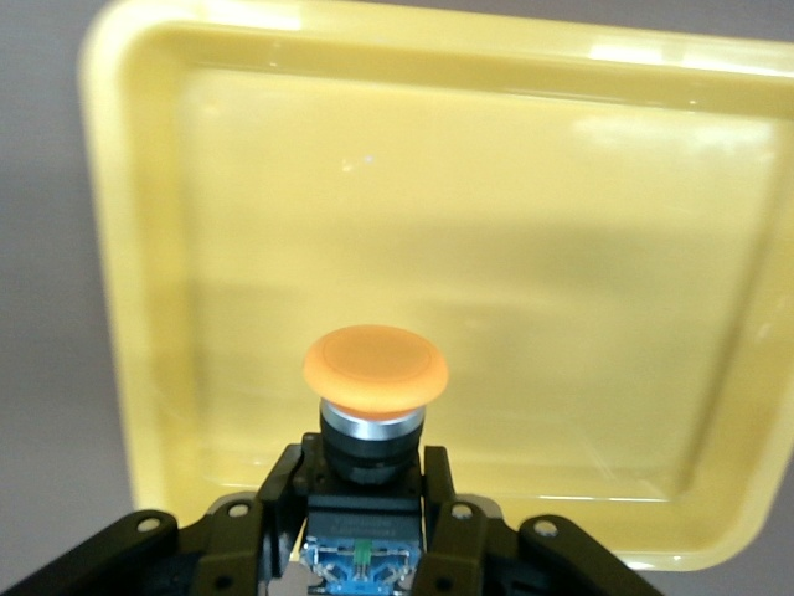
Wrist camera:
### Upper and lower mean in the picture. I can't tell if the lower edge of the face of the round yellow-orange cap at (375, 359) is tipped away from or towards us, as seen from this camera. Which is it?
towards

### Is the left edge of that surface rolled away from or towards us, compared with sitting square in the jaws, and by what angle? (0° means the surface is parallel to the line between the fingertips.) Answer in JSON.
{"direction": "towards", "degrees": 4}

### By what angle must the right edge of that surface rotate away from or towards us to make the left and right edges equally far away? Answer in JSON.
{"turn": "towards", "degrees": 4}

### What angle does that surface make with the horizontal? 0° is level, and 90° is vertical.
80°

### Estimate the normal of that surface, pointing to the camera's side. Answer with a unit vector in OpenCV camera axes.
[0.06, -0.88, -0.46]

